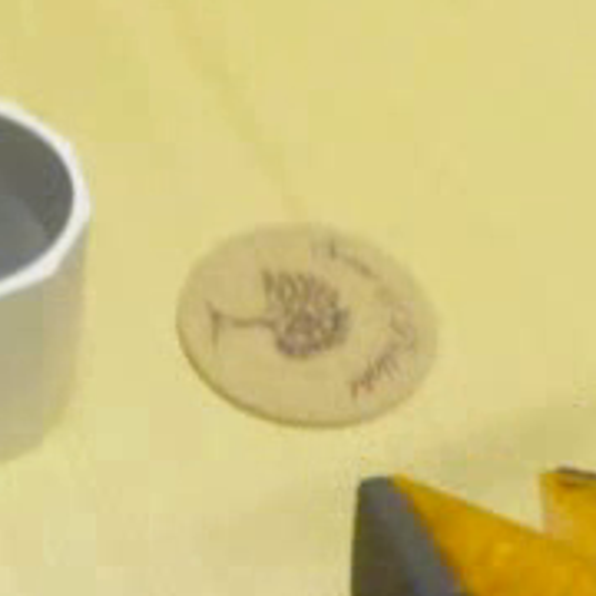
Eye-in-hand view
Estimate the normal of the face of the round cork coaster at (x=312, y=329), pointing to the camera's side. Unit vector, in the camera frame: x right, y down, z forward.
(0.21, -0.59, -0.78)
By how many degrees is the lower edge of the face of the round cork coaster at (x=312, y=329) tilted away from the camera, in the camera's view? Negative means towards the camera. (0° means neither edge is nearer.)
-35
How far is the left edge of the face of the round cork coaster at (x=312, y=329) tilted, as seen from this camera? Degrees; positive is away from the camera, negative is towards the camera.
-15
